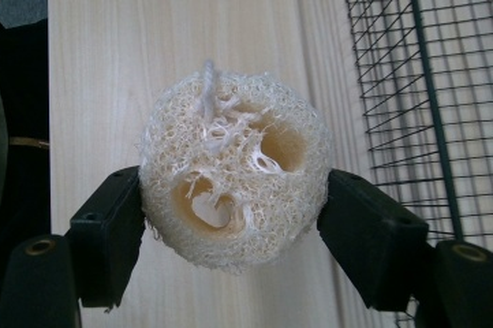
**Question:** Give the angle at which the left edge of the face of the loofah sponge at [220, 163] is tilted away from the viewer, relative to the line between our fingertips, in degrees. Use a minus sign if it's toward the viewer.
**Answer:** 2

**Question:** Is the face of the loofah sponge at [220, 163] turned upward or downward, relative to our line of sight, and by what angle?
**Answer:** downward by 5°

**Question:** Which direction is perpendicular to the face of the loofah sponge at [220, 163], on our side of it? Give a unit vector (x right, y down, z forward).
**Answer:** (0.12, 0.10, -0.99)

